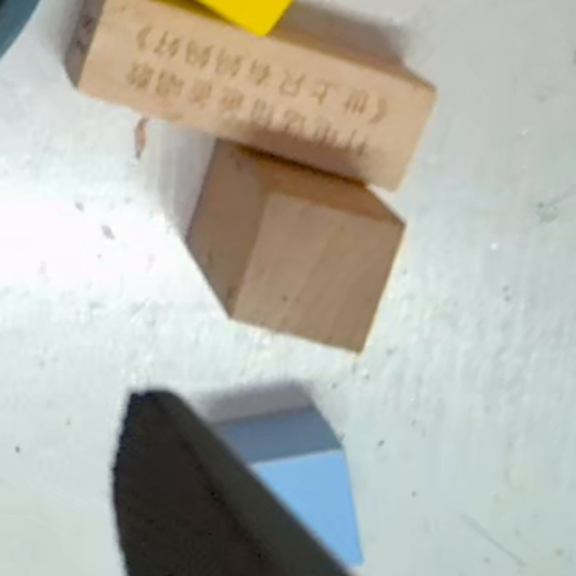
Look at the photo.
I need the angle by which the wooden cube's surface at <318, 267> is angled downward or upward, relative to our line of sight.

28 deg down.

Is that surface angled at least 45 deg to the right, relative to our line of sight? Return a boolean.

False

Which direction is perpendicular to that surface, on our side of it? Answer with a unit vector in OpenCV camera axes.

[0.31, 0.46, -0.83]

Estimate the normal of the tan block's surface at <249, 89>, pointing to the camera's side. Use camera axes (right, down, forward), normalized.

[0.33, 0.49, -0.80]

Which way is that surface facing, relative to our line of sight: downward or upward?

Down.

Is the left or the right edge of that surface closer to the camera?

Left.

